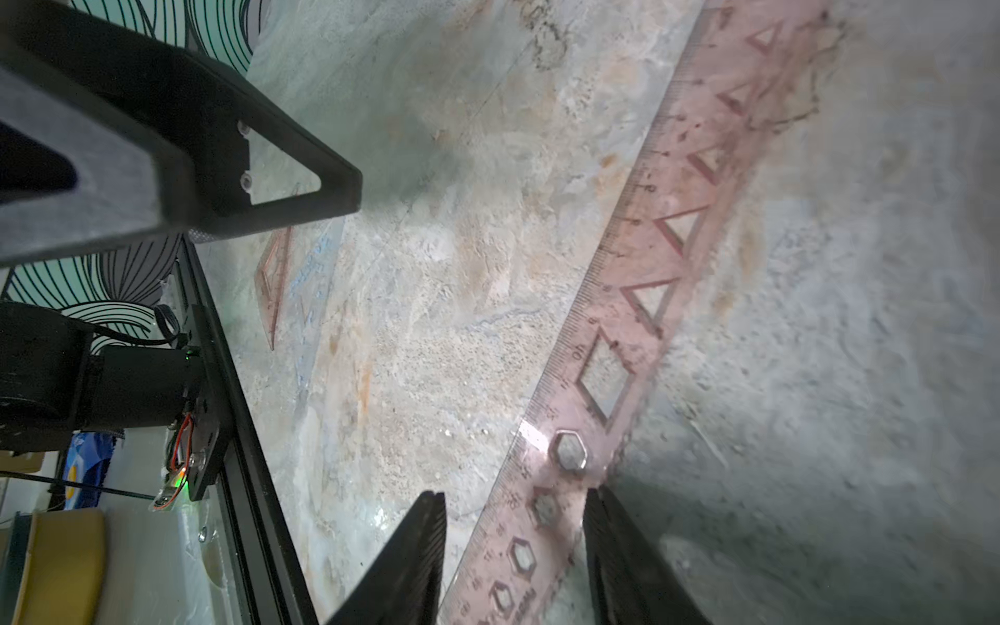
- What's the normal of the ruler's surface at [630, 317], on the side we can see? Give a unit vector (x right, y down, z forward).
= [-0.60, -0.13, -0.79]
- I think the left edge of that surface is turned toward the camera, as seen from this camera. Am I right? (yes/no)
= No.
